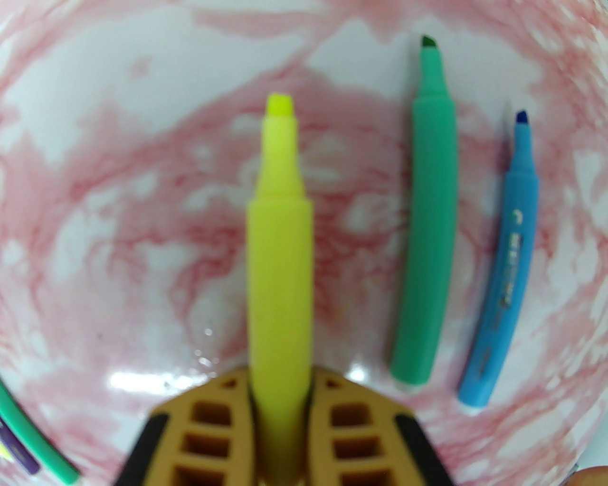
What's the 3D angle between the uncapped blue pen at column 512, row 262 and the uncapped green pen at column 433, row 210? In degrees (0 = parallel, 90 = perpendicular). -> 5°
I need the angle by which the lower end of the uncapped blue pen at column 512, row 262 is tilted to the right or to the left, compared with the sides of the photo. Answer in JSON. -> {"direction": "left", "degrees": 10}
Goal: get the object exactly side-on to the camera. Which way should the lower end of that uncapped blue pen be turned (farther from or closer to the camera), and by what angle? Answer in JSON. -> {"turn": "closer", "degrees": 5}
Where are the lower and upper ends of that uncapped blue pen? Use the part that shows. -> column 467, row 407 and column 520, row 110
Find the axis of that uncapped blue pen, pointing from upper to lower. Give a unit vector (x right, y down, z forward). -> x=-0.13, y=0.99, z=0.11
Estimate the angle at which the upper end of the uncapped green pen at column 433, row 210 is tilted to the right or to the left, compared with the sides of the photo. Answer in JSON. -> {"direction": "right", "degrees": 3}
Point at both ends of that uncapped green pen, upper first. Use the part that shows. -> column 424, row 35 and column 408, row 384
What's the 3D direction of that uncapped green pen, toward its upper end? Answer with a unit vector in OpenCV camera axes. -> x=0.05, y=-0.99, z=-0.12
